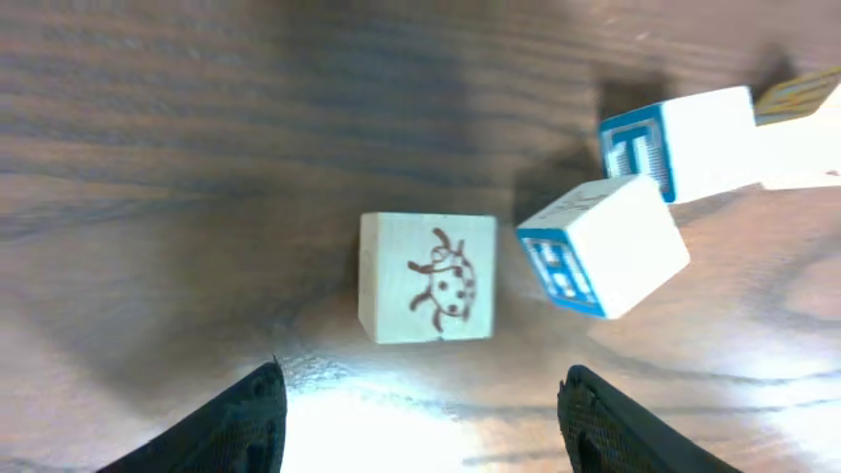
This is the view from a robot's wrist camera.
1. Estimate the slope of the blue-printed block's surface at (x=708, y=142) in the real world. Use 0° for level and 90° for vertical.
1°
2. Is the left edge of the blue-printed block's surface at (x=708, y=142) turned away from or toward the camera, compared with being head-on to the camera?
toward
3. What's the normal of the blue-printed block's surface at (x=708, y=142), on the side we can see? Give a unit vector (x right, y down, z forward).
x=0.27, y=0.05, z=-0.96
